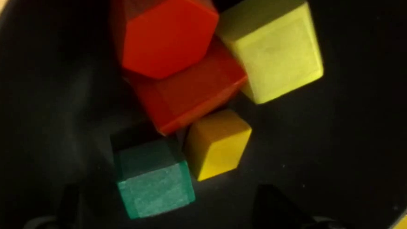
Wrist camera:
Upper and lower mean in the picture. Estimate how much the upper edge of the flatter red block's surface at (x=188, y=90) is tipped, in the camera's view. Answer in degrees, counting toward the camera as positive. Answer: -20
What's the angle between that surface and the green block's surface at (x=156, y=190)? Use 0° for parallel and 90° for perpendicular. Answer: 39°.
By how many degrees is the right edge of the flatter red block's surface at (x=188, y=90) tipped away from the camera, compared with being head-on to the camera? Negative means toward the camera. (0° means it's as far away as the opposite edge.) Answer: -5
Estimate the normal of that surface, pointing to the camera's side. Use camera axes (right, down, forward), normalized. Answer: (-0.03, -0.28, -0.96)
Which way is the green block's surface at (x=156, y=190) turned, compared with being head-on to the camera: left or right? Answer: Right.
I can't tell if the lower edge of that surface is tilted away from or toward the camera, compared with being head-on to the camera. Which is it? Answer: Away.
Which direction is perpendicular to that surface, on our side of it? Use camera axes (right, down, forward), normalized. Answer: (0.29, 0.30, -0.91)
